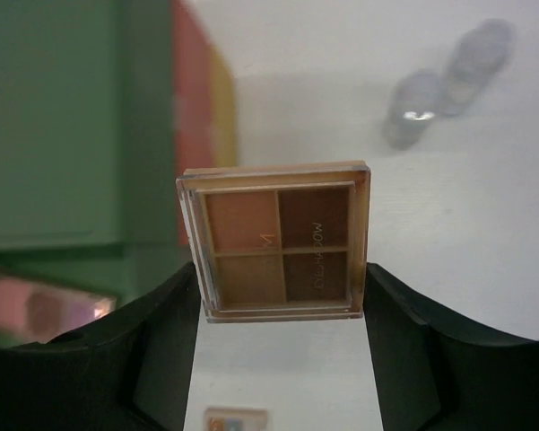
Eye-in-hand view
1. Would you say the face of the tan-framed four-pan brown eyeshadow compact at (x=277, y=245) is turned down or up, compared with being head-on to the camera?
down
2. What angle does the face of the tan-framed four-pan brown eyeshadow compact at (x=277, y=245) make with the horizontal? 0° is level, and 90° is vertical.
37°
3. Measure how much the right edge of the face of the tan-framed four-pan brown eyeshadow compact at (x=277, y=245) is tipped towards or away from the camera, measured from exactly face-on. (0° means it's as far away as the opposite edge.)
4° towards the camera
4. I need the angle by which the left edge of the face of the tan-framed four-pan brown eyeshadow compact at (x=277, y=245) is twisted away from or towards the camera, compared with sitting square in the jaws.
3° away from the camera
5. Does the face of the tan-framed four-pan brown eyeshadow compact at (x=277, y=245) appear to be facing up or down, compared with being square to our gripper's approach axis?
up
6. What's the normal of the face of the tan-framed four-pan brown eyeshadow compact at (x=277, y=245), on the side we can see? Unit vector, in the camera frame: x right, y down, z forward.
(-0.08, 0.52, -0.85)
